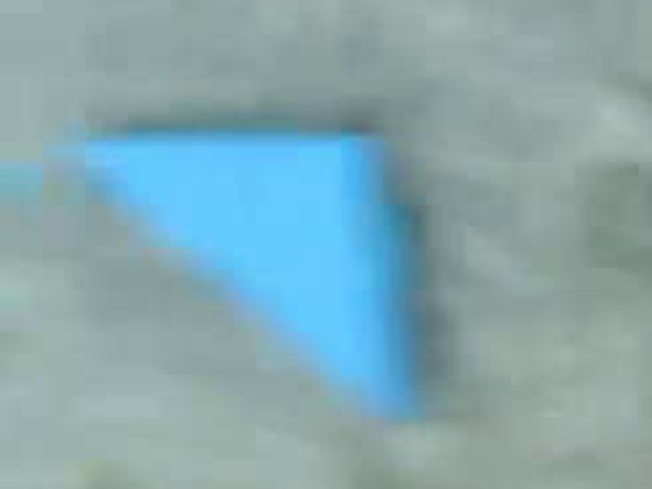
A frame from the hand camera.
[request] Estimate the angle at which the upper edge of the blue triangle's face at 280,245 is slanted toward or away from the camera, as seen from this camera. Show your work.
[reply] Normal (right, down, forward): [-0.31, 0.01, -0.95]
Result: 1 degree toward.
